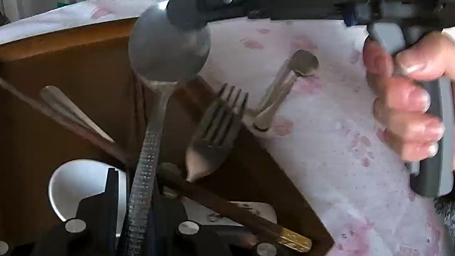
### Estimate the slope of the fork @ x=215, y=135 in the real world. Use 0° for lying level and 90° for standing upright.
13 degrees

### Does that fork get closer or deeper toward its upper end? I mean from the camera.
Deeper

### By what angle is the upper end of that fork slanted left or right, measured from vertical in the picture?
25 degrees right

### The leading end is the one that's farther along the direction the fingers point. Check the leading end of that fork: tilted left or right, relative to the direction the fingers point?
Right

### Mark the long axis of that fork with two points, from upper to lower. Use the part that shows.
x=236, y=87 and x=191, y=182

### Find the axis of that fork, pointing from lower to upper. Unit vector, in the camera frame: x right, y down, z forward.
(0.34, -0.76, 0.55)

